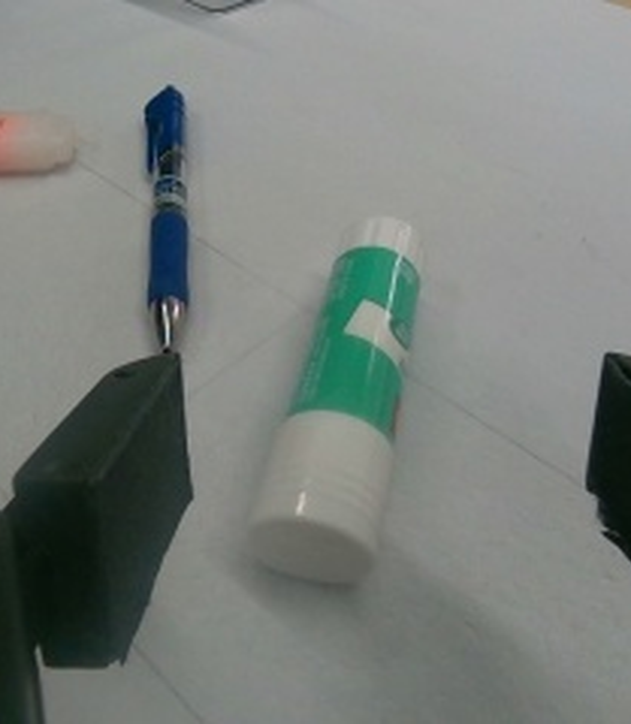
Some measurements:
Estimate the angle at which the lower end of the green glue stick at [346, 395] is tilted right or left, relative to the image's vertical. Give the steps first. Ends: lower [303, 577]; upper [388, 218]
Result: left by 13°
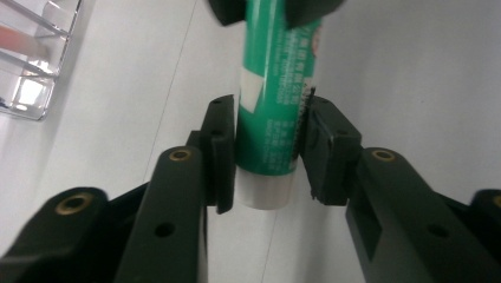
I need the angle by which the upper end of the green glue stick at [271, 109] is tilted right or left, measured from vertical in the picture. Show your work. Ends: upper [286, 0]; lower [258, 207]
Result: right by 8°
